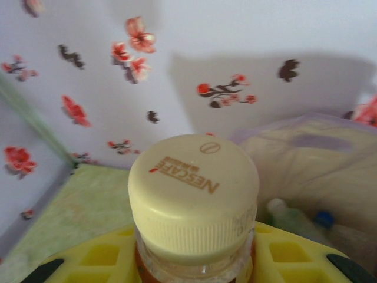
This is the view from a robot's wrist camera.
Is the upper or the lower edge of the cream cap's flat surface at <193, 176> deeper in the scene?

Upper.

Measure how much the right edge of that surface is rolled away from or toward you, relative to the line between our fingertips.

0 degrees.

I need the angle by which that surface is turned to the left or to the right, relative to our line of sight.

Left by 1 degree.

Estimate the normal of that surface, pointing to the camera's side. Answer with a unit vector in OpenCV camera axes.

[-0.02, -0.83, -0.55]

